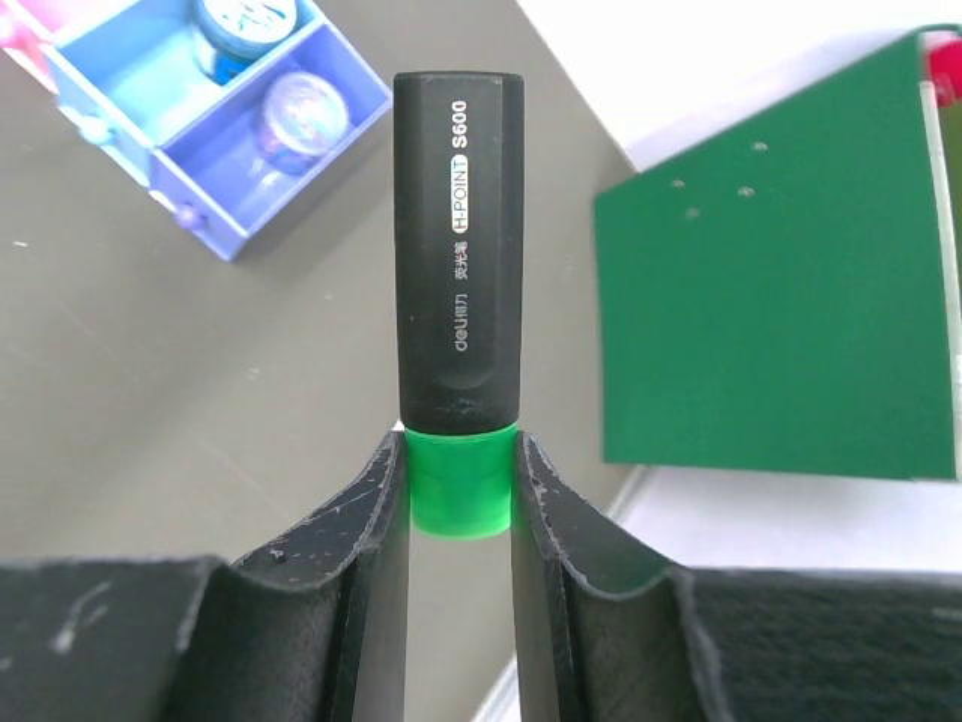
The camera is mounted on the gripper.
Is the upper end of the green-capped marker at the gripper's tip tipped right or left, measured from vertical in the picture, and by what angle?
0°

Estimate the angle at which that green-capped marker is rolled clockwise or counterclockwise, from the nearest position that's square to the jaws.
0°

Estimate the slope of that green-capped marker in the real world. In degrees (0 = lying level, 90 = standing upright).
21°

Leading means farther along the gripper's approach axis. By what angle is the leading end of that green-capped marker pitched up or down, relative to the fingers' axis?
59° up

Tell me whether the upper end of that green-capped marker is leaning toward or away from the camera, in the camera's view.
toward

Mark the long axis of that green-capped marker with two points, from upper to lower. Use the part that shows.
460,72 and 461,537

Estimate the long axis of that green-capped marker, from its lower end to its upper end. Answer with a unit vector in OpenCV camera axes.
x=0.01, y=-0.95, z=-0.32

